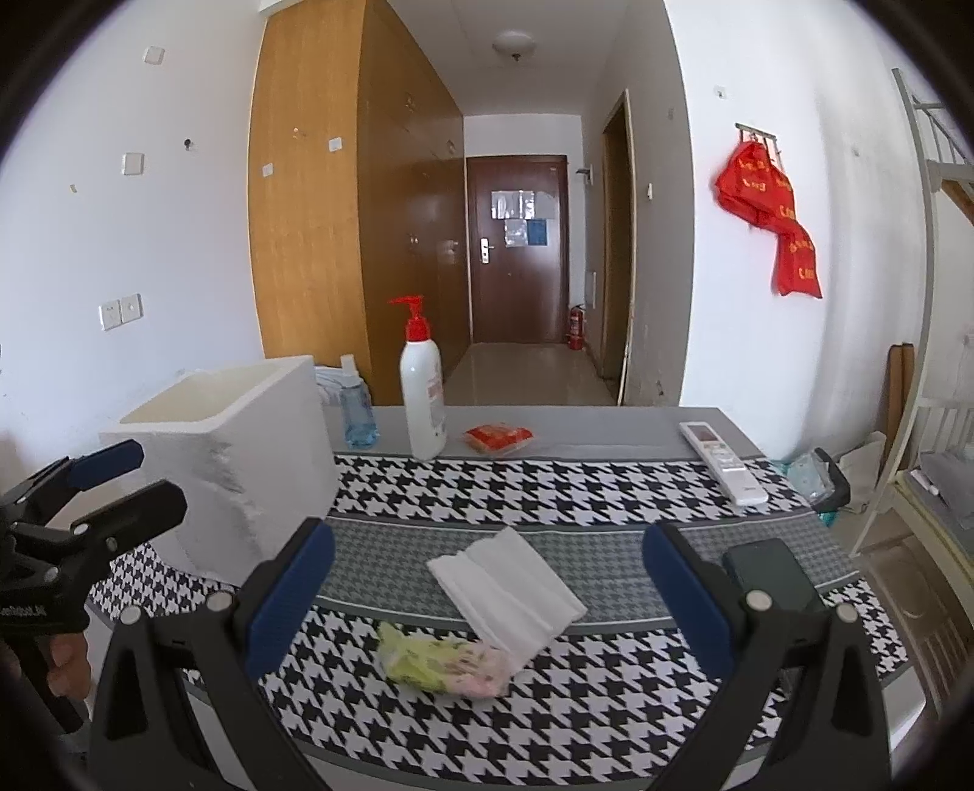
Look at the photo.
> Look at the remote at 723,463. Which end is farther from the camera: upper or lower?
the upper end
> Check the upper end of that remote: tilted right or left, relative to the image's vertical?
left
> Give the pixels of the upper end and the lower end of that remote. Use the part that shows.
685,418 and 758,509
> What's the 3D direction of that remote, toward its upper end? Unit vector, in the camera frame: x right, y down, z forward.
(0.05, -0.38, 0.92)
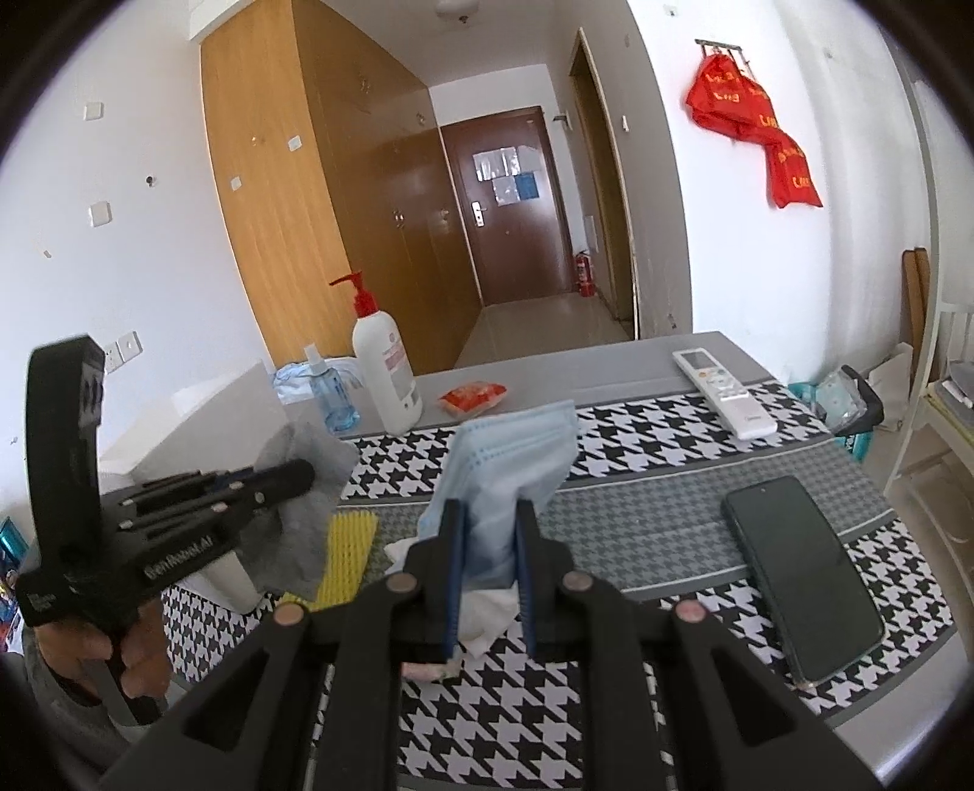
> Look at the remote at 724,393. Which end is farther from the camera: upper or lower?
the upper end
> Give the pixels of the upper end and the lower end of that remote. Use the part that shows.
679,345 and 766,443
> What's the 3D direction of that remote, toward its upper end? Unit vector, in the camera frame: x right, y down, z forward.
(0.07, -0.48, 0.88)
